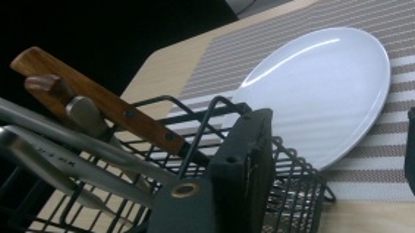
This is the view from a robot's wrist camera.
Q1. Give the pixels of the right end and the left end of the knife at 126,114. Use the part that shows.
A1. 206,165 and 25,48

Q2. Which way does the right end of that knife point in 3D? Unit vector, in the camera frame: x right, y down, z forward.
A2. x=0.79, y=0.60, z=0.15

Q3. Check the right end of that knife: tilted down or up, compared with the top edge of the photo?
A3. down

